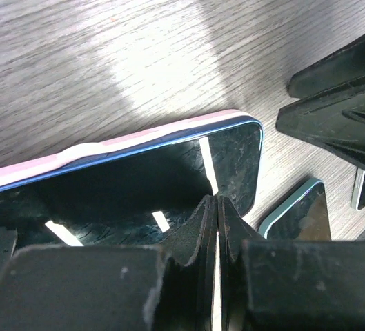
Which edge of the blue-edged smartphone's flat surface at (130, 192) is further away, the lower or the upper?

lower

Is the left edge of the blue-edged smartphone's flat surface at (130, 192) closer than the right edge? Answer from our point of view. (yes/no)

yes

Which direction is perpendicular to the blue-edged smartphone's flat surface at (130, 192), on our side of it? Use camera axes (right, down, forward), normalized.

[0.45, 0.44, -0.78]

